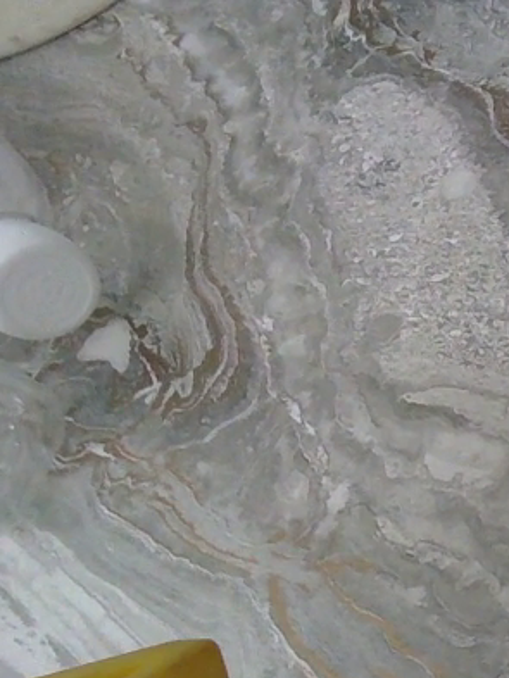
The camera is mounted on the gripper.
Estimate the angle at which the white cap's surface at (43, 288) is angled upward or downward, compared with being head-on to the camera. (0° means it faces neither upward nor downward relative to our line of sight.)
20 degrees down

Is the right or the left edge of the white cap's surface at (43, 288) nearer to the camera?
left

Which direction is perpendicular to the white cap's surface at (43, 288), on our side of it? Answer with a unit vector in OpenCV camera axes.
x=0.58, y=0.36, z=-0.73

